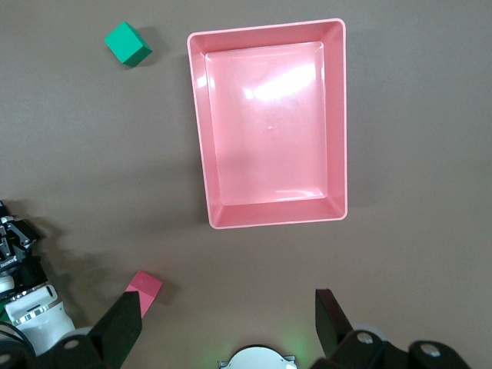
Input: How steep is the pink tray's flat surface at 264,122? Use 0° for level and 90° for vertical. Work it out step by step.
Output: Normal (right, down, forward): [-0.04, 0.26, -0.97]
Up: [-0.03, 0.25, -0.97]
Result: 1 degree
